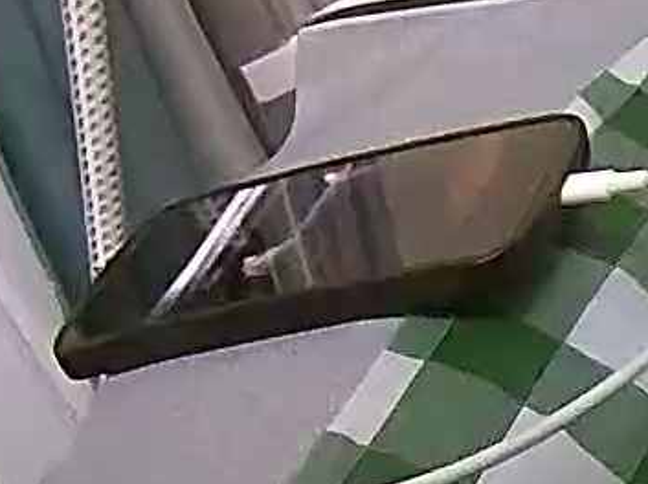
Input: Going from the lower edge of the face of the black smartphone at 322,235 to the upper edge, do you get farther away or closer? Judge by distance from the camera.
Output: farther away
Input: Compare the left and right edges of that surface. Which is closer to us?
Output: right
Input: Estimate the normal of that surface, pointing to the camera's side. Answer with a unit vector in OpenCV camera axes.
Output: [-0.39, -0.81, -0.43]
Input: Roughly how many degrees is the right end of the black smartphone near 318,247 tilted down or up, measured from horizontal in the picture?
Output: 15° up
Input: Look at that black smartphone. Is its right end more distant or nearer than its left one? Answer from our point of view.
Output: nearer
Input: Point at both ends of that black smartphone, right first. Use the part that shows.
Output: 593,186 and 50,326
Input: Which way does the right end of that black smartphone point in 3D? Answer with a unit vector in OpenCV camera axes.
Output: [0.87, -0.18, -0.46]
